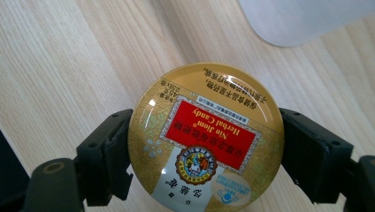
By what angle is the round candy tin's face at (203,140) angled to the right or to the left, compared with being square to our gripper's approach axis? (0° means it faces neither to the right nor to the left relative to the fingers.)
0°
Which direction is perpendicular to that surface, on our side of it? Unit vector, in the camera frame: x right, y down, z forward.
[0.01, 0.05, -1.00]
